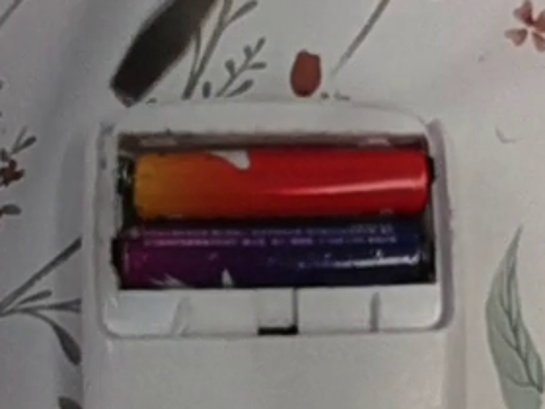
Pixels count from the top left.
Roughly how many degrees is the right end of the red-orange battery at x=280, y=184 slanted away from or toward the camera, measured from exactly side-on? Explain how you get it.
Ends: right x=429, y=183; left x=131, y=186
Axis, left to right (right, down, forward): (1.00, -0.01, 0.05)
Result: 3° away

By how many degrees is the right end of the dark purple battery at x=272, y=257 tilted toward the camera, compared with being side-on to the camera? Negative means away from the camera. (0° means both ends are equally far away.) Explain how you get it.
Ends: right x=429, y=254; left x=115, y=257
Axis, left to right (right, down, forward): (1.00, -0.01, 0.06)
Result: -4

